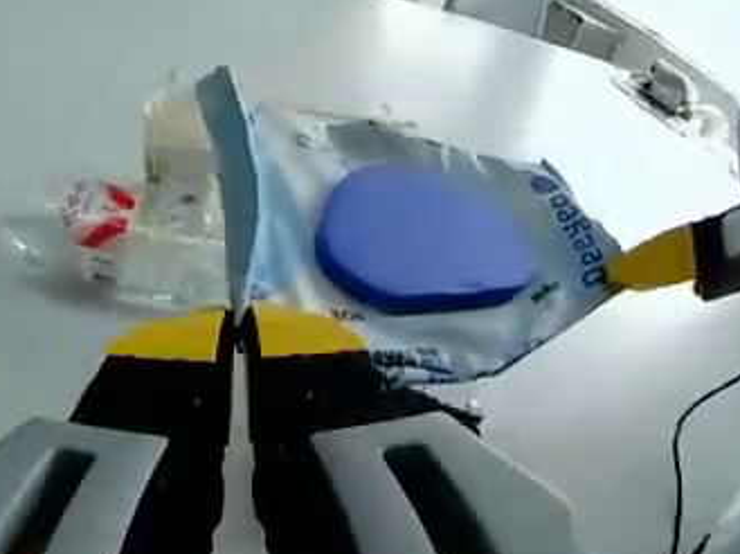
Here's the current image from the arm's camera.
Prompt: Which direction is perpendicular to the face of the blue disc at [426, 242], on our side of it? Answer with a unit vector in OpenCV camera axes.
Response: x=0.45, y=-0.55, z=-0.70

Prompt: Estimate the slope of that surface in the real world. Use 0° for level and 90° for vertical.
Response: 6 degrees

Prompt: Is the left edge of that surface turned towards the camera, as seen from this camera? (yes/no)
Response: yes

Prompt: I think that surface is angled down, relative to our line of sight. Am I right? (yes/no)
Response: no

